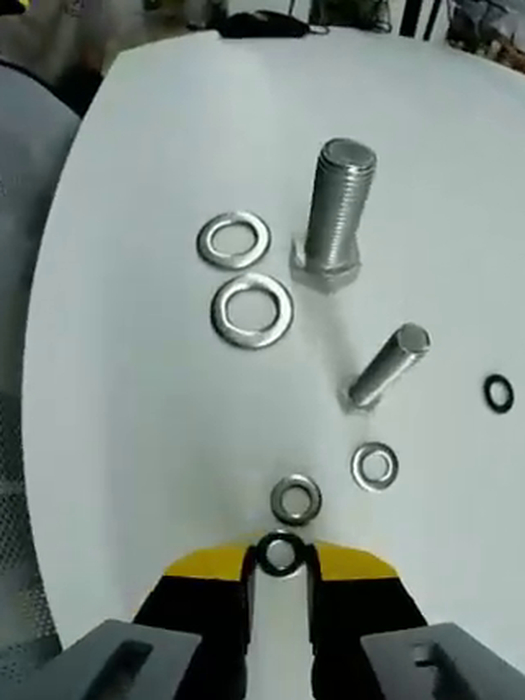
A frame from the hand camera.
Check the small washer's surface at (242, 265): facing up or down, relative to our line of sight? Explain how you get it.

Normal (right, down, forward): (-0.04, -0.38, -0.92)
Result: Up

